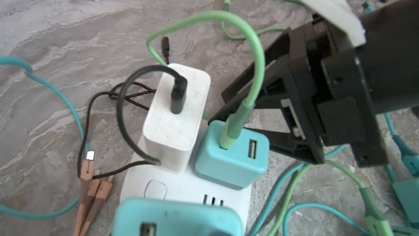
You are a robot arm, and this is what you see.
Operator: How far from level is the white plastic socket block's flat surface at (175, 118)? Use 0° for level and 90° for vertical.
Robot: 1 degree.
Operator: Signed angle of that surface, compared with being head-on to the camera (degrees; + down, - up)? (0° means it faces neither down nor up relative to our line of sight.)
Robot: -24
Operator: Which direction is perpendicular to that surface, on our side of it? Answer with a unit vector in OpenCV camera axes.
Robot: (0.22, -0.40, -0.89)
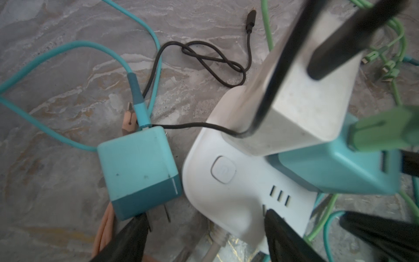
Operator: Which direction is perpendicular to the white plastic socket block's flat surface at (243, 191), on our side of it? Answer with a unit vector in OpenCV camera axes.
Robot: (0.19, -0.21, -0.96)
